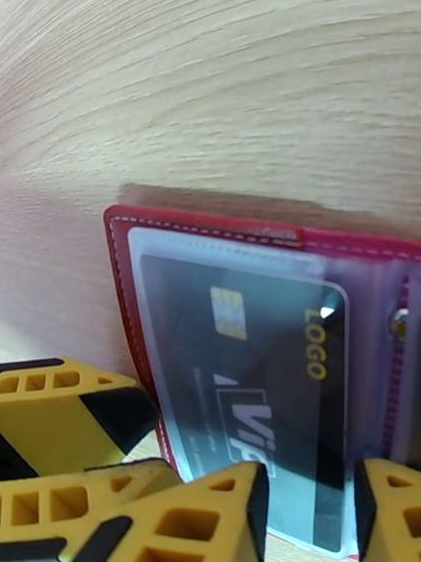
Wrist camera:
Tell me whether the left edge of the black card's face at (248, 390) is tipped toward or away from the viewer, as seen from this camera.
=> Away from the viewer
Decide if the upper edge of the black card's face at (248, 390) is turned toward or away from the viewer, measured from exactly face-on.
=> Toward the viewer
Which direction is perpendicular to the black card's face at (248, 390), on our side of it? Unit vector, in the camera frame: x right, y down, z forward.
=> x=-0.62, y=0.34, z=-0.71
